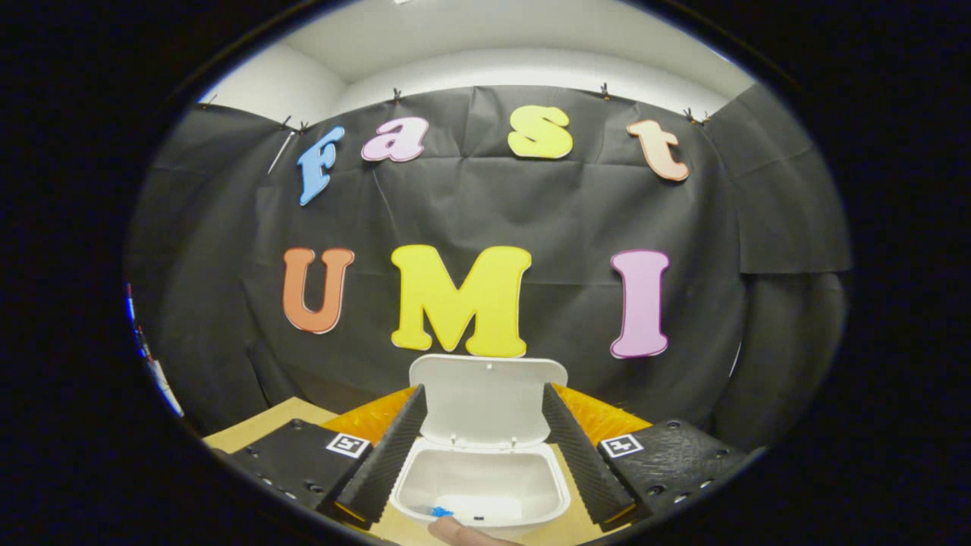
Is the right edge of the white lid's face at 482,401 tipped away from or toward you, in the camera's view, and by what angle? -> 4° toward.
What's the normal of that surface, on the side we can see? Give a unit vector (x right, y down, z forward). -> [-0.04, 0.07, -1.00]
